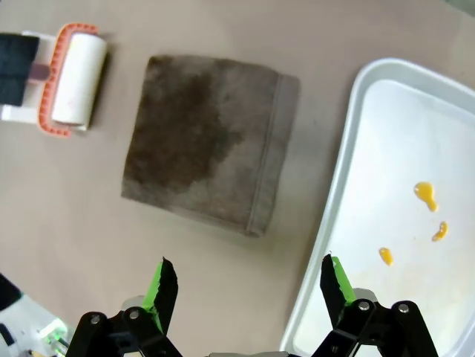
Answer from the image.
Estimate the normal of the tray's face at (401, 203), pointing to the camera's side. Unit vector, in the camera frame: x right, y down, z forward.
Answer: x=-0.18, y=0.07, z=-0.98
